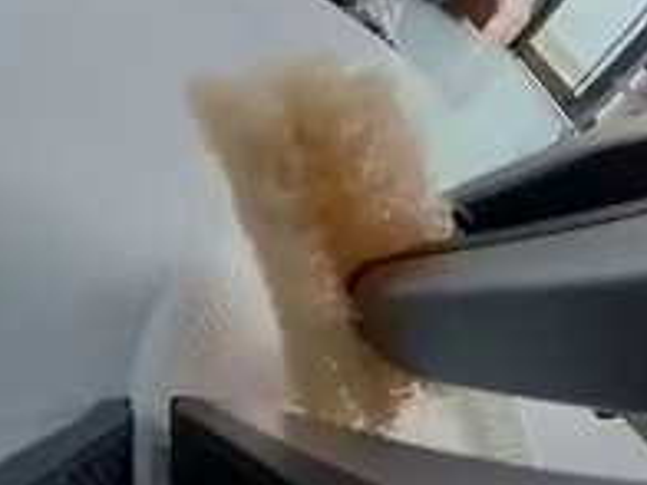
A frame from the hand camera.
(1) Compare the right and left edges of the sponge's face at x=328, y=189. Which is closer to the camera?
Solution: Left.
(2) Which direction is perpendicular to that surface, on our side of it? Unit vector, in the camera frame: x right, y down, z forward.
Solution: (0.31, 0.20, -0.93)
